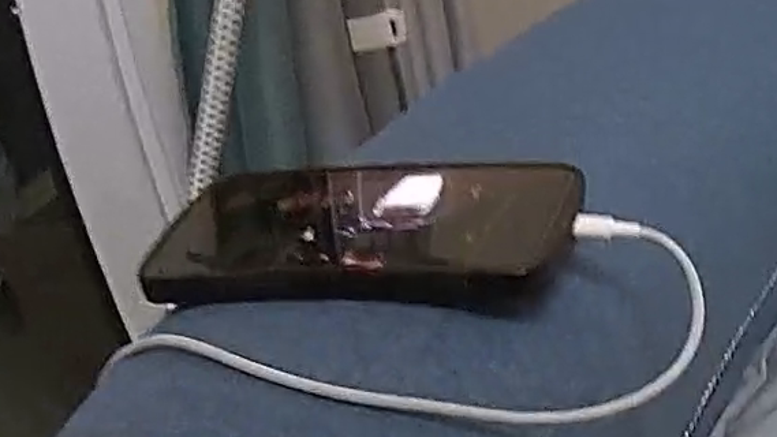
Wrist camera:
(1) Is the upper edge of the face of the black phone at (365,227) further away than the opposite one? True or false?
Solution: True.
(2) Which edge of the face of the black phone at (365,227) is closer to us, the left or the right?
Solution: The right edge.
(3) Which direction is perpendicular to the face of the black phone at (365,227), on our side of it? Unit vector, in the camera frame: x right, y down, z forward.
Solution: [-0.18, -0.85, -0.49]
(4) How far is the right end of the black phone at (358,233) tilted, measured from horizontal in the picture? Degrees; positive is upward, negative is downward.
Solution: 1
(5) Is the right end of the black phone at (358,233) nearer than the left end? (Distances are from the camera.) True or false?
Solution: True.
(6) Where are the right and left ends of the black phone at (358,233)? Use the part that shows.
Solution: (581,235) and (139,242)
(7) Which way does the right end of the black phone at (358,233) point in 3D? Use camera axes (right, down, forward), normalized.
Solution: [0.93, 0.02, -0.37]
